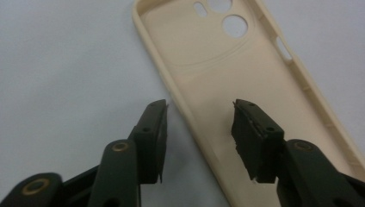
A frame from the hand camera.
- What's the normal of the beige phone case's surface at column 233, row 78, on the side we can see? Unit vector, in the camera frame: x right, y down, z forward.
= x=0.11, y=-0.20, z=-0.97
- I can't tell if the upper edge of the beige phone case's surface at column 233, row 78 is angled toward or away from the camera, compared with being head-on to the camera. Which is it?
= away
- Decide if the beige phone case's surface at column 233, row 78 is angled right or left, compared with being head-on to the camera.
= right
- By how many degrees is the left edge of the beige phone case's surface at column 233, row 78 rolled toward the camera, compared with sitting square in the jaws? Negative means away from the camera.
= 6
